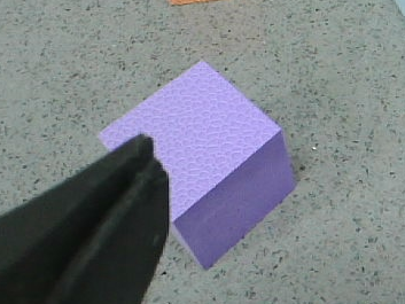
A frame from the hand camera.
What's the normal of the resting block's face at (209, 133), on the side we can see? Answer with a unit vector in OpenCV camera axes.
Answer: (-0.23, -0.49, -0.84)
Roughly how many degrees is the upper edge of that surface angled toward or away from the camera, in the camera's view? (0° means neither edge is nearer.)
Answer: 32° away.
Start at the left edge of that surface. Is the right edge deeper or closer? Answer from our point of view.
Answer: Closer.
